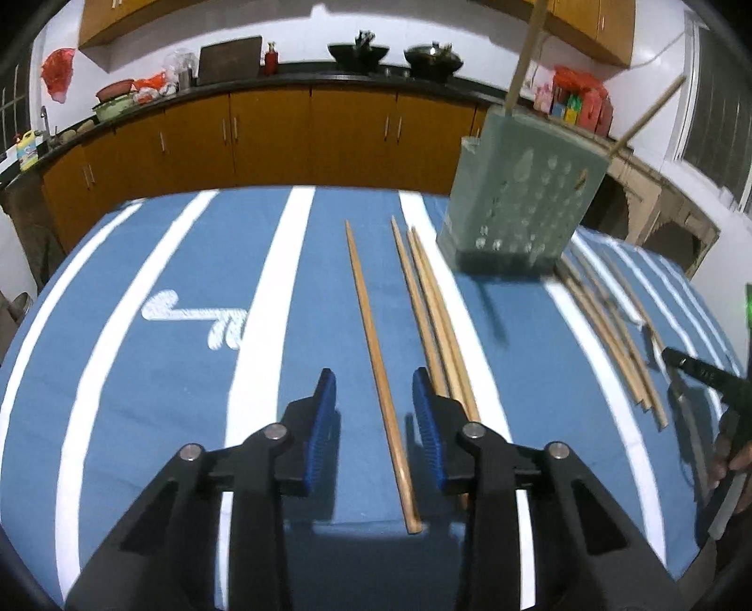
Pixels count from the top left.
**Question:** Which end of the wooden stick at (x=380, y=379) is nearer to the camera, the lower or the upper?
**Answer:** the lower end

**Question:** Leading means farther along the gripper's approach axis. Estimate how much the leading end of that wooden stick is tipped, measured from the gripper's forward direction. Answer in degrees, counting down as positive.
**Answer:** -31

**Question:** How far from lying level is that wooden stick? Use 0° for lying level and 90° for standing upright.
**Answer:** 1 deg

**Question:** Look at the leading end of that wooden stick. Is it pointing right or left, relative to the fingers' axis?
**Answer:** left

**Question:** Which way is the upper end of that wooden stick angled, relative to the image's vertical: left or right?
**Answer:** left

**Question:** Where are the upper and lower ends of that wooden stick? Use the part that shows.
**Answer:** (x=347, y=221) and (x=416, y=533)

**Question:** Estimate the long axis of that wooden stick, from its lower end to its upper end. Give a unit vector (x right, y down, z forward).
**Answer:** [-0.18, -0.71, 0.68]

